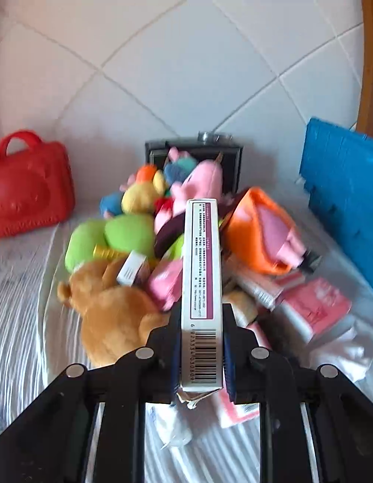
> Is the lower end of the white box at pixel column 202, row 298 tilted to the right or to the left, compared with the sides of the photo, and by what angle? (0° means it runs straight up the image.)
1 degree to the right.
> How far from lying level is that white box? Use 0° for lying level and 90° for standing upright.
23 degrees.
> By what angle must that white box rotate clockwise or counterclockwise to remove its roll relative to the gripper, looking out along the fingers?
Turn it 2 degrees clockwise.
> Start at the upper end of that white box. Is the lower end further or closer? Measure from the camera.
Closer.
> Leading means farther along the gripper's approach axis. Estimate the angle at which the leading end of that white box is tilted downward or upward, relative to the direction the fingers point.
47 degrees upward.
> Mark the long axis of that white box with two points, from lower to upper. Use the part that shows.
column 204, row 396 and column 199, row 199
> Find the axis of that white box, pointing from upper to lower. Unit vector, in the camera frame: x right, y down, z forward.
[-0.01, 0.86, -0.51]
